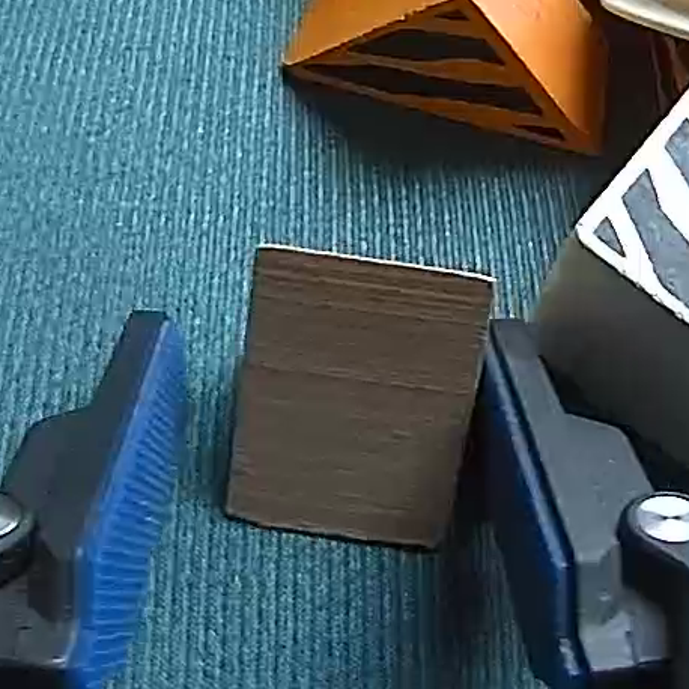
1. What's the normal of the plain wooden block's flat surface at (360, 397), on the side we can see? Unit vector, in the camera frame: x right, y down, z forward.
(-0.06, 0.34, -0.94)
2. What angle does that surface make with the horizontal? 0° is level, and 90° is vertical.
45 degrees.
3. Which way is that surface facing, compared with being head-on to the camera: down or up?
Down.
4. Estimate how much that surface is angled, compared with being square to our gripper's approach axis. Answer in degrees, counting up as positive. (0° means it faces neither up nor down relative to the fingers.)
10
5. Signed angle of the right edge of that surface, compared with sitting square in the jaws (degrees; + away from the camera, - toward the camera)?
-6
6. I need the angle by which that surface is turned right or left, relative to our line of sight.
Left by 3 degrees.
